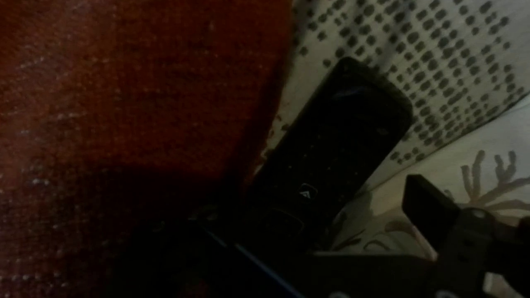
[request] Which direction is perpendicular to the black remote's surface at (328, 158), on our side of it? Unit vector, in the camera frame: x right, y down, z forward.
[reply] x=-0.10, y=0.33, z=-0.94
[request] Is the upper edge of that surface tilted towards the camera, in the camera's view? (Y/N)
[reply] Y
